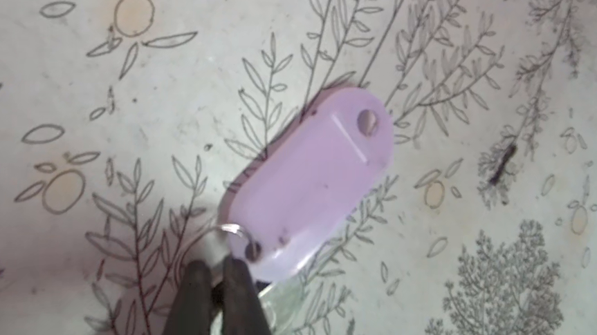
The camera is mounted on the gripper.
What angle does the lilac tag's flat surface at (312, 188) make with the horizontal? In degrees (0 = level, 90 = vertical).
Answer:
4 deg
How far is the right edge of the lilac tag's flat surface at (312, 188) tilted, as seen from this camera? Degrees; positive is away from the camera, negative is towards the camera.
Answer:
35
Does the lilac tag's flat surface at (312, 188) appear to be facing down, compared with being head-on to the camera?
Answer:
Yes
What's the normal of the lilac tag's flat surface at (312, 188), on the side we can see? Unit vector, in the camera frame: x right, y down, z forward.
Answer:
x=0.53, y=0.21, z=-0.82
